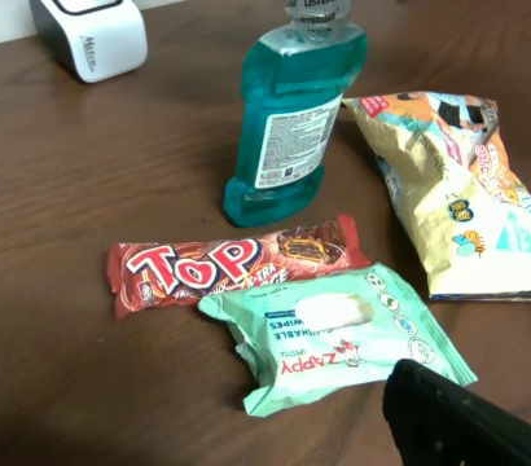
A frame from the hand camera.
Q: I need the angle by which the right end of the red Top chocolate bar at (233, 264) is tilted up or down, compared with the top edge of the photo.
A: 10 degrees up
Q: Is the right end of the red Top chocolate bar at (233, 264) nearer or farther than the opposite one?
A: farther
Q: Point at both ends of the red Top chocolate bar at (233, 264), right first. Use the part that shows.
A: (365, 241) and (109, 285)
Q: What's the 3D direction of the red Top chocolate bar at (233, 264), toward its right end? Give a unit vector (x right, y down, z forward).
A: x=0.93, y=-0.15, z=0.34
